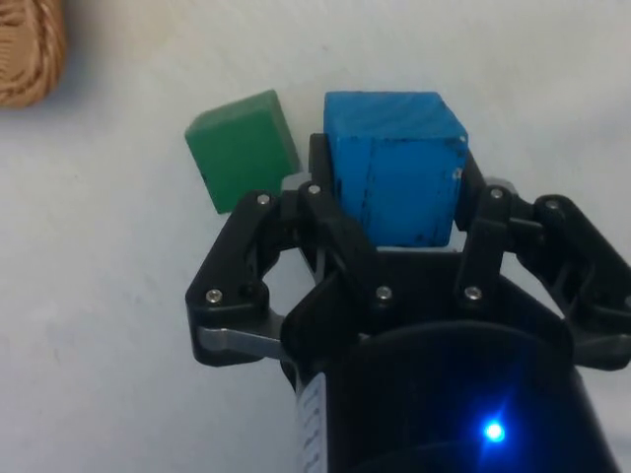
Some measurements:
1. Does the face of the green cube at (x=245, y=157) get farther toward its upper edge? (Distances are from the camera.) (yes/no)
No
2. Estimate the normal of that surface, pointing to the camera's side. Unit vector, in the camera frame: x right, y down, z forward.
[-0.01, 0.43, -0.90]
